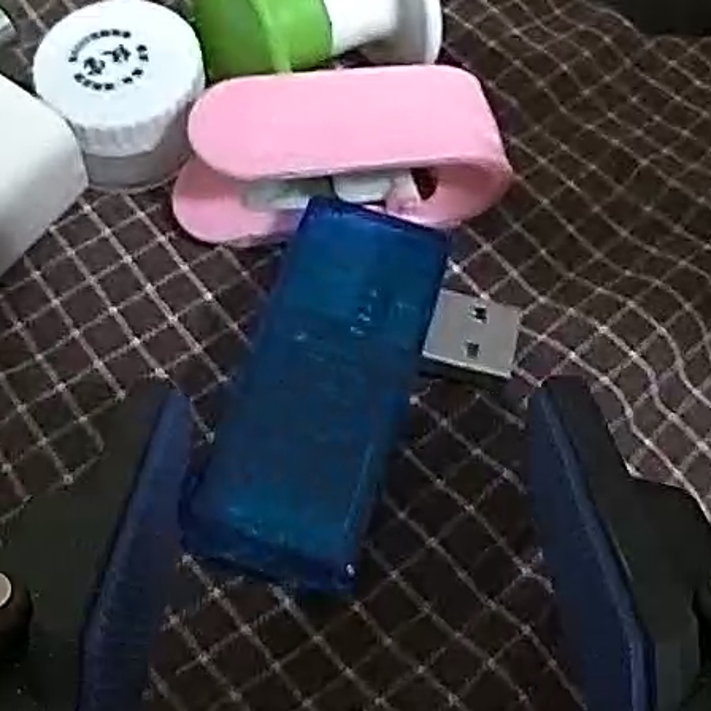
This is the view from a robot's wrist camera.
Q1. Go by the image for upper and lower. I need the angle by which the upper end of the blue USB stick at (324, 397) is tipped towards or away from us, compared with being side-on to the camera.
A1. Away from us by 23°

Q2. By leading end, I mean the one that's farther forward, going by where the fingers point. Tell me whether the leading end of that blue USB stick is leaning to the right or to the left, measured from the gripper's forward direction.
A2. To the right

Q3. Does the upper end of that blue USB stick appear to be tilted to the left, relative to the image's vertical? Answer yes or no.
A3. No

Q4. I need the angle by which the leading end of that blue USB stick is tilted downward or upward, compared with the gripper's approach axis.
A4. Upward by 37°

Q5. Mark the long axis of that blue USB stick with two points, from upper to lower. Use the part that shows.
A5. (385, 213) and (261, 579)

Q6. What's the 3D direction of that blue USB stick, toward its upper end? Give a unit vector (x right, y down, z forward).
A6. (0.28, -0.86, 0.42)

